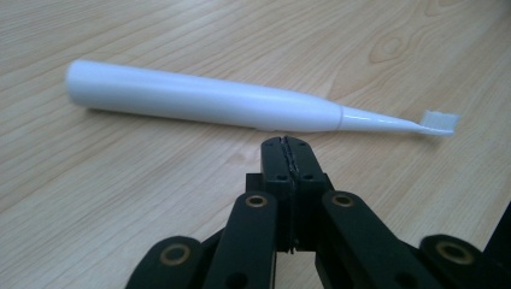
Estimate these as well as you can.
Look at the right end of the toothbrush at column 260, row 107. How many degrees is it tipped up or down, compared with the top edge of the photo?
Down by 7°
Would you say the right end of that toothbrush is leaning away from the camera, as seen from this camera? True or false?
True
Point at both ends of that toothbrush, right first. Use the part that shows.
column 454, row 132 and column 66, row 83
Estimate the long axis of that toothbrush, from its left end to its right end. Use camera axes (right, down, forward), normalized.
[0.98, 0.10, 0.17]
